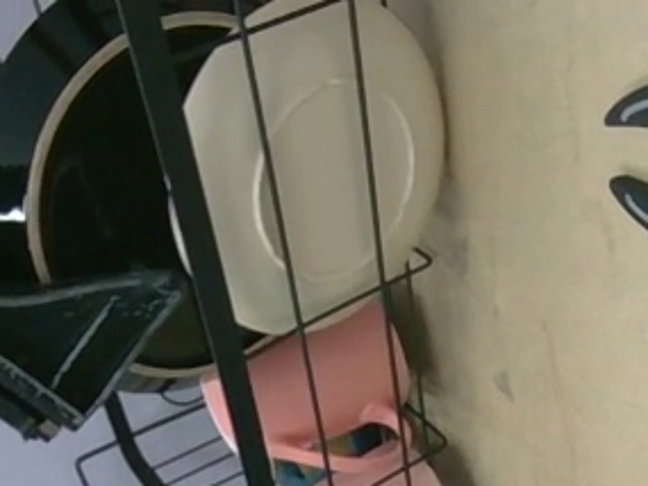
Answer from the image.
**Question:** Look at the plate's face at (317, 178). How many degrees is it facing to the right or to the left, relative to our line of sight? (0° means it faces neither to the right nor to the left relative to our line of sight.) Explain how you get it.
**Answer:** Normal (right, down, forward): x=0.56, y=0.24, z=-0.80
Result: 34° right

